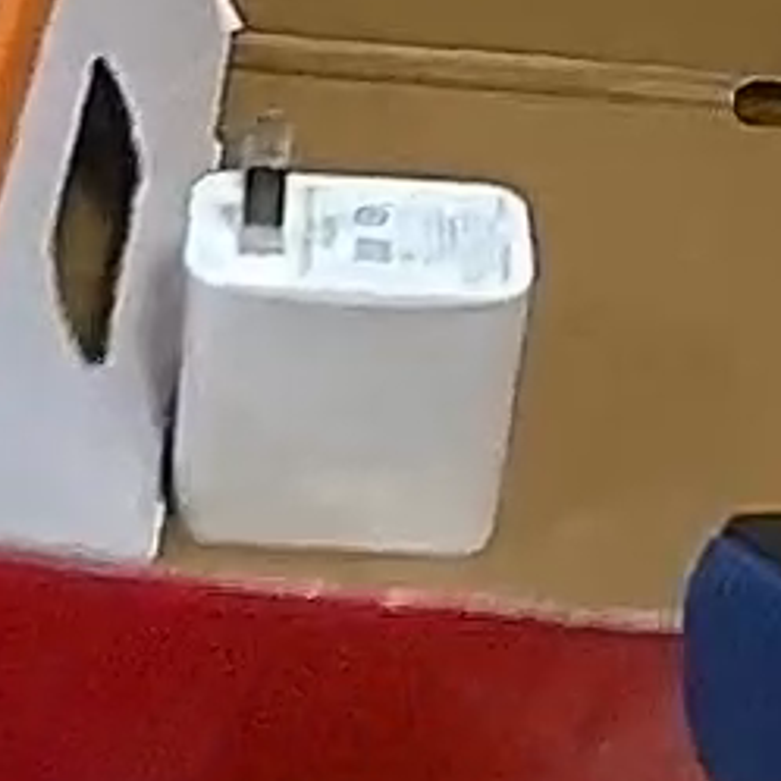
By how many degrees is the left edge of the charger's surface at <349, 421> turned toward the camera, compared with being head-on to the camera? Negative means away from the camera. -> 1
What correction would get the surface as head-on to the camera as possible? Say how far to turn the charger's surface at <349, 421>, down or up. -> Turn it 41° up.
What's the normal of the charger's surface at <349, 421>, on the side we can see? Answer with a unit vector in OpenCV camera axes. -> x=0.02, y=0.64, z=-0.77
